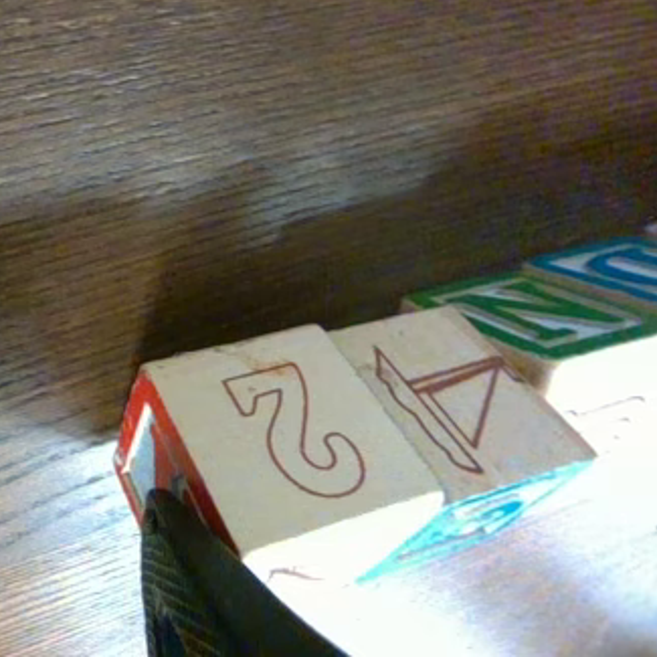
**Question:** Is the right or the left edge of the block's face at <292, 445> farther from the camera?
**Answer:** right

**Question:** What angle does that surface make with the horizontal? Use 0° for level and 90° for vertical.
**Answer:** 68 degrees

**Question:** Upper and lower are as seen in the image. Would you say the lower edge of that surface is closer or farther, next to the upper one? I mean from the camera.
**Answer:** closer

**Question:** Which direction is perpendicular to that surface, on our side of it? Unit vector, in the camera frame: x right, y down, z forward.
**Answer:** (0.34, -0.60, -0.72)

